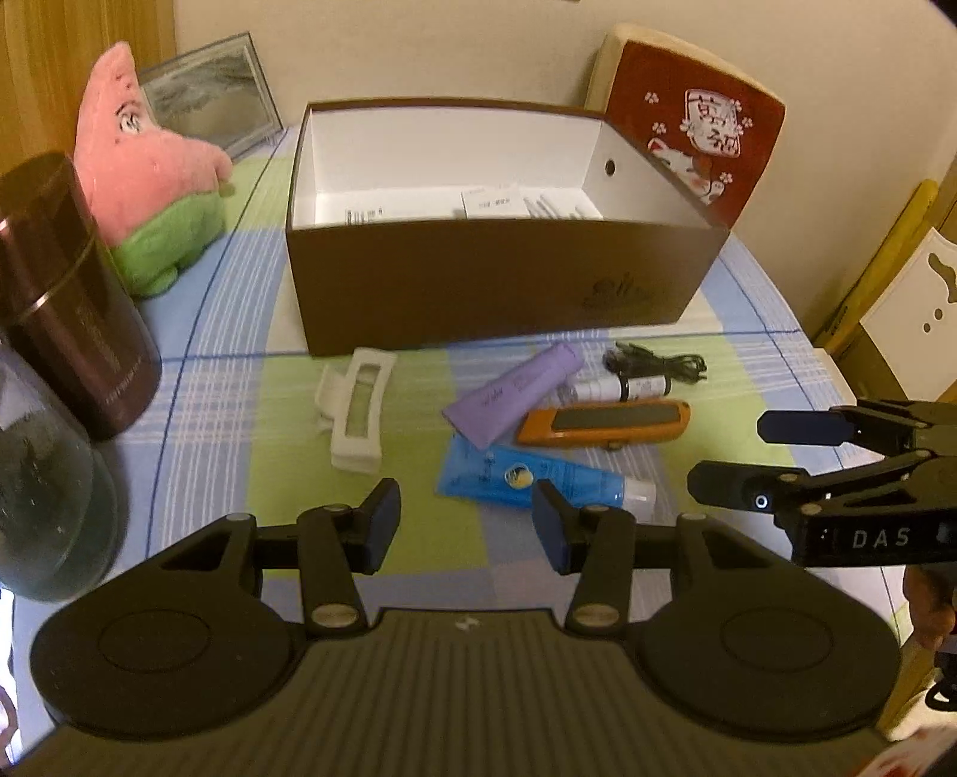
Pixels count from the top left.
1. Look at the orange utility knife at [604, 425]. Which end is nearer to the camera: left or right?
left
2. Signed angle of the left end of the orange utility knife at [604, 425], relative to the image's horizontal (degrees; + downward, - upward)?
4
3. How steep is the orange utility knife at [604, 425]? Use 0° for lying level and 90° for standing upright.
2 degrees
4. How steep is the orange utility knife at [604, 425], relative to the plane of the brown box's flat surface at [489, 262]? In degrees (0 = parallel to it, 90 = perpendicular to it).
7 degrees
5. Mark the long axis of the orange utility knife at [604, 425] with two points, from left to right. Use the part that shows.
[516, 430] and [691, 418]
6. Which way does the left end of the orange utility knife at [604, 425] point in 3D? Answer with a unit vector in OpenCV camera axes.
x=-0.99, y=0.03, z=-0.16
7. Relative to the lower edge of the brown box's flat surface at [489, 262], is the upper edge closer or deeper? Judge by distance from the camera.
closer
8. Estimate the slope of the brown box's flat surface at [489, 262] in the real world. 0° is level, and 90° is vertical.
89 degrees
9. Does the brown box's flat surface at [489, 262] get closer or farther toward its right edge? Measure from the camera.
farther
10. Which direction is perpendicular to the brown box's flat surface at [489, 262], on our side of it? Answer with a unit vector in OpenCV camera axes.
x=0.24, y=0.83, z=-0.51
